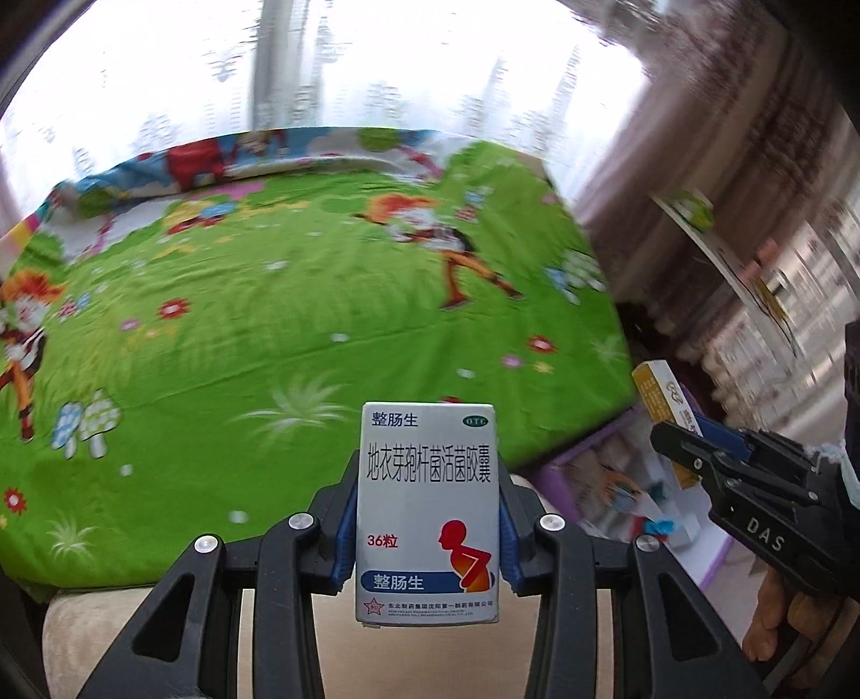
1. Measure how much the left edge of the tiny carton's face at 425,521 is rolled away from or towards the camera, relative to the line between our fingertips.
5 deg towards the camera.
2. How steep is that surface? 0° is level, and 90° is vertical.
10 deg.
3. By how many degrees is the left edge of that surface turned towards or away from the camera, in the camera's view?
6 deg towards the camera.
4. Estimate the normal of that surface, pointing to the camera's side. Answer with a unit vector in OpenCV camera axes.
(0.12, -0.49, -0.86)
